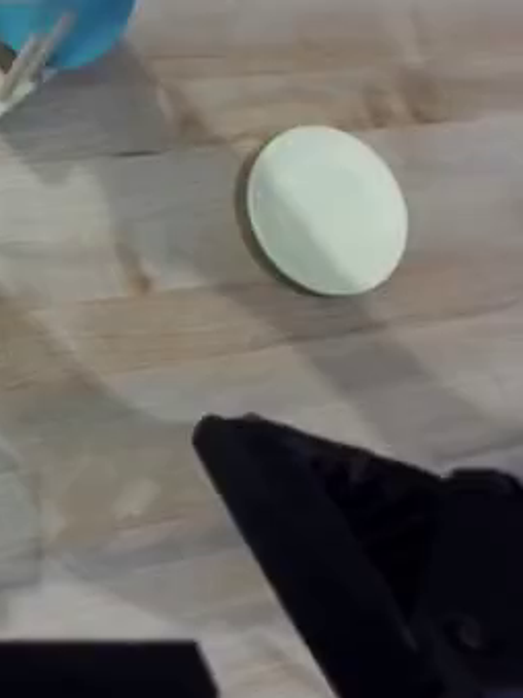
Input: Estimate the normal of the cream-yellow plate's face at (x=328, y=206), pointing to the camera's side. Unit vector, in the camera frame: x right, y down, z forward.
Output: [0.59, -0.21, -0.78]
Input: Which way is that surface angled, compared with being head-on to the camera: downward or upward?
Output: Upward
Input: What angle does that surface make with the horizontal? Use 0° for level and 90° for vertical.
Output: 2 degrees
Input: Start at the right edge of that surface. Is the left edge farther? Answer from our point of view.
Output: Nope
